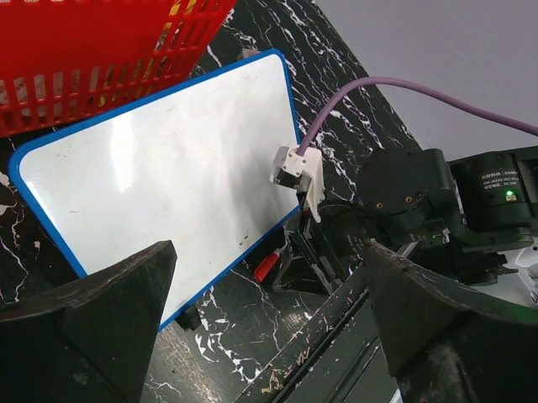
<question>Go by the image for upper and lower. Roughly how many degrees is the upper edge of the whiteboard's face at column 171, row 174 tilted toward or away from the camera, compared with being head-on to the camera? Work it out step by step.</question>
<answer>Normal (right, down, forward): (0.74, 0.20, -0.64)
Result: toward by 10°</answer>
